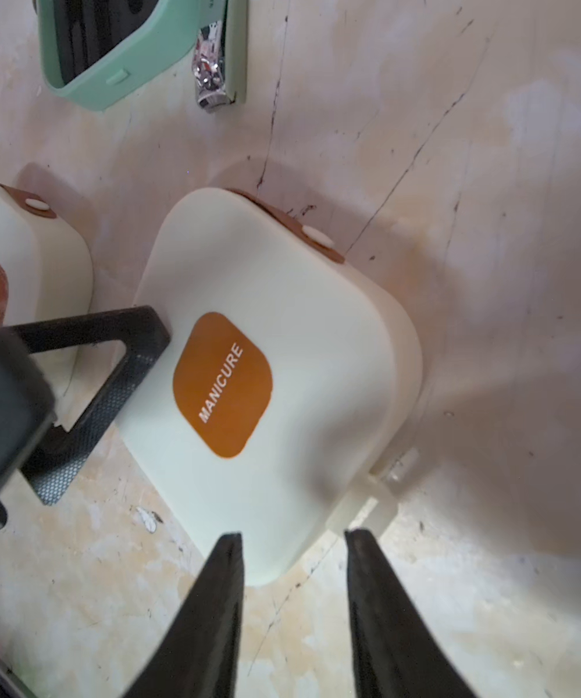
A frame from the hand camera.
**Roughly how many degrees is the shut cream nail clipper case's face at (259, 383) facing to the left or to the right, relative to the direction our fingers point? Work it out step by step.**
Normal (right, down, forward): [-0.52, 0.04, -0.85]
Fingers: [0.00, -0.45, 0.89]
Result: 34° left

